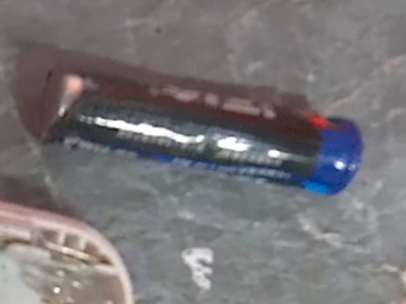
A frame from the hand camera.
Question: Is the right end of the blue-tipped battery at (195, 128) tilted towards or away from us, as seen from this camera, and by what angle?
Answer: away from us by 23°

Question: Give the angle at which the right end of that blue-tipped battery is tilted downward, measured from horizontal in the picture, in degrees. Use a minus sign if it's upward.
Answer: 12

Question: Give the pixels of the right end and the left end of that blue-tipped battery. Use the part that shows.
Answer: (359, 164) and (45, 95)

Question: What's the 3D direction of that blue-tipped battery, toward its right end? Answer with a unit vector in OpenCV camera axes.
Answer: (0.89, 0.21, 0.40)

